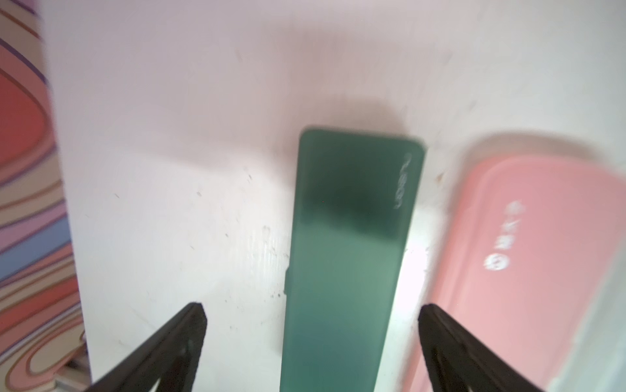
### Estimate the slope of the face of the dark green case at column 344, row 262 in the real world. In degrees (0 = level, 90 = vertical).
0°

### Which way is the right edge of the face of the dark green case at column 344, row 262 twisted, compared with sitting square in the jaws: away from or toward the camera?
Toward

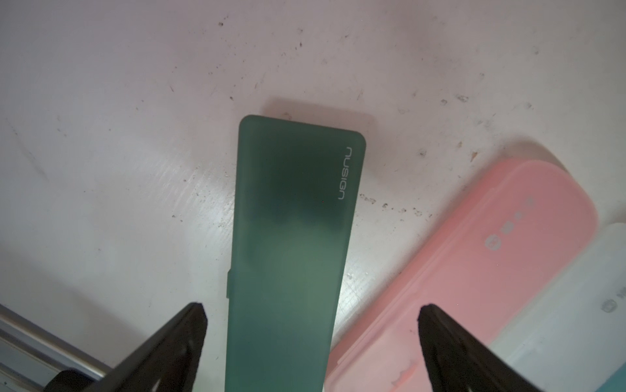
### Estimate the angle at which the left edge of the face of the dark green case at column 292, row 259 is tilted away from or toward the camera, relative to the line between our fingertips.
2° toward

